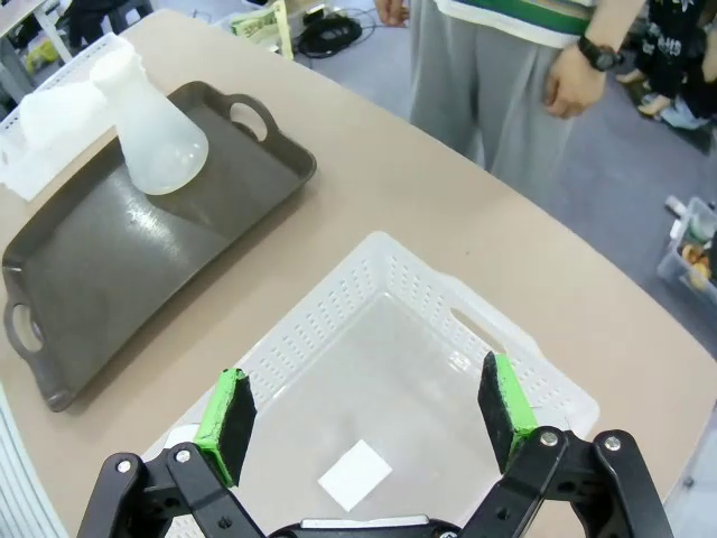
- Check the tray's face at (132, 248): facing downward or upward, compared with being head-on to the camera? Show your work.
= Normal (right, down, forward): (-0.08, -0.44, -0.89)
Result: Upward.
